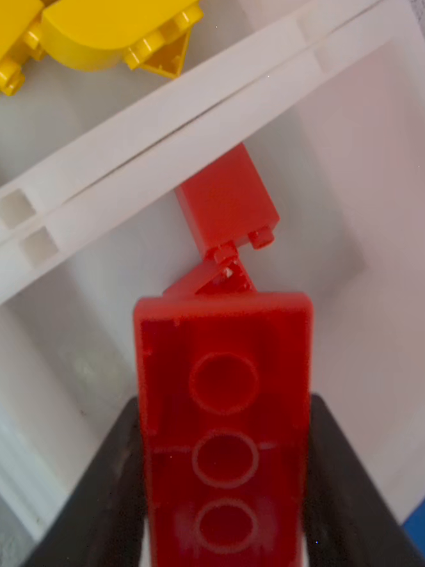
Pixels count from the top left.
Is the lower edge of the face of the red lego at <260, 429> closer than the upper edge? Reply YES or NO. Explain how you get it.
Normal (right, down, forward): (0.02, 0.38, -0.92)
Result: NO
